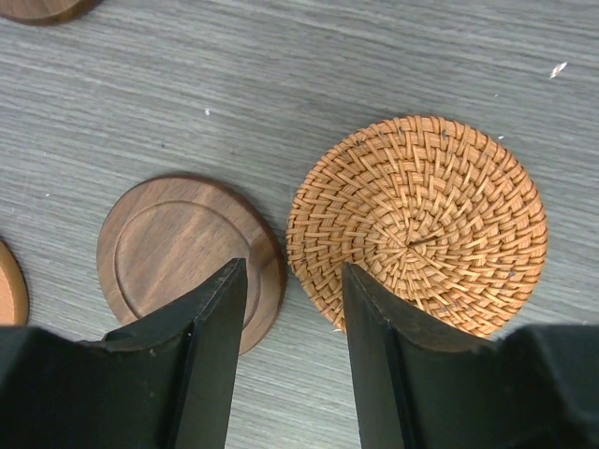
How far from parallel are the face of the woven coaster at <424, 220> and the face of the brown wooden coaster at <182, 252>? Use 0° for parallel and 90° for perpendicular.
4 degrees
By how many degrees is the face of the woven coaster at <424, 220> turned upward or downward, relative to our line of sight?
11 degrees downward
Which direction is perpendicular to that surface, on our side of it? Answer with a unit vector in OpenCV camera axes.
(-0.17, 0.20, -0.96)
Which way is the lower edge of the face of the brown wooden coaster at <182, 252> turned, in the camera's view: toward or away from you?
Away from me
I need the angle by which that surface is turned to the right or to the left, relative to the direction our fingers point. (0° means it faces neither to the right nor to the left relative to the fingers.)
12 degrees to the left
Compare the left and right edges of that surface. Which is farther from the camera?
The left edge
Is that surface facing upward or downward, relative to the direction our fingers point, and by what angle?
34 degrees upward
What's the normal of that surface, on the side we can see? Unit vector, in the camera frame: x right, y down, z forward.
(-0.17, 0.27, -0.95)
